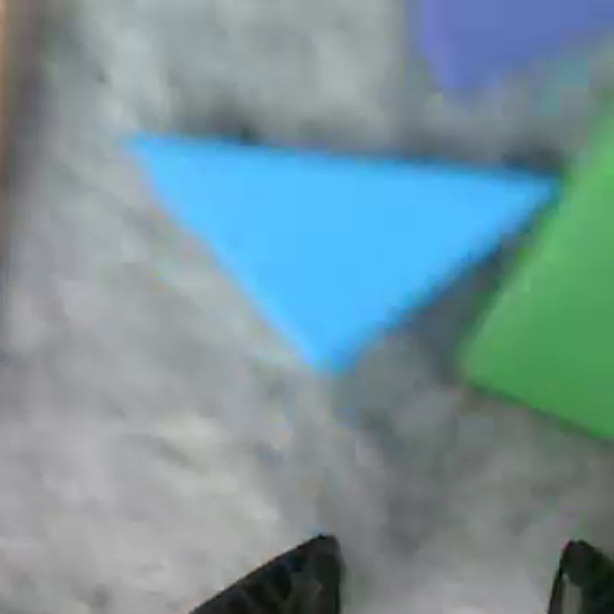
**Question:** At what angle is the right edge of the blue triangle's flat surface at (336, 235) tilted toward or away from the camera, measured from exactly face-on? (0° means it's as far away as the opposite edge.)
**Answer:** 2° toward

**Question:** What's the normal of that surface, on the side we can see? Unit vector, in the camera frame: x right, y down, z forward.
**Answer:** [-0.07, 0.19, -0.98]

